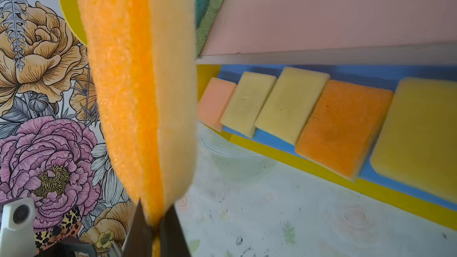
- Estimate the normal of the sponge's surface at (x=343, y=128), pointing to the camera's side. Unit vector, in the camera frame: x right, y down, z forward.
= x=-0.54, y=-0.34, z=-0.77
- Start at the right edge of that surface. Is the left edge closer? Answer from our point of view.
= No
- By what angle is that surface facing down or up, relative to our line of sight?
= 21 deg up
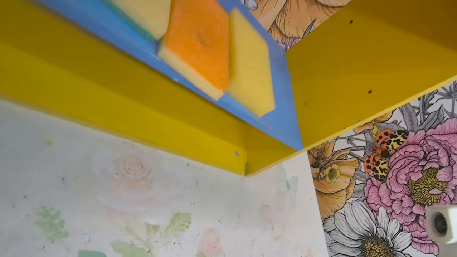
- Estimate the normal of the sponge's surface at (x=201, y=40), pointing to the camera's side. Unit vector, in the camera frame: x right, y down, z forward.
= x=0.67, y=-0.42, z=-0.61
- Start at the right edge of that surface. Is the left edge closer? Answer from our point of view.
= Yes
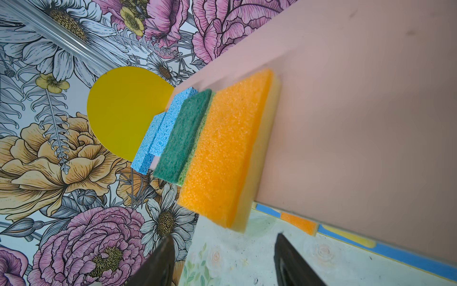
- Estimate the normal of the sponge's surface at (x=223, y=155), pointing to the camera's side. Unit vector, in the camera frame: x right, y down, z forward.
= x=-0.67, y=-0.42, z=-0.61
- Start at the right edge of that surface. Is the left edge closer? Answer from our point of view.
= No
